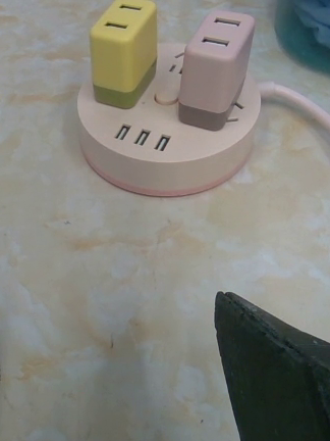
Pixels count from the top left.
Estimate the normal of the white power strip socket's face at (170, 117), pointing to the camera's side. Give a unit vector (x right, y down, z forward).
[0.04, -0.57, -0.82]
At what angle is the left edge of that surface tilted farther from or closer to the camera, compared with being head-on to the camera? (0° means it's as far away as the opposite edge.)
closer to the camera by 3 degrees
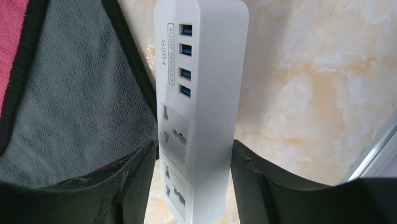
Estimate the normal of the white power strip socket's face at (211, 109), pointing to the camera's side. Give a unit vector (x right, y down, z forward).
[0.35, 0.37, -0.86]
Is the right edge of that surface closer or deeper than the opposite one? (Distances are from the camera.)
deeper
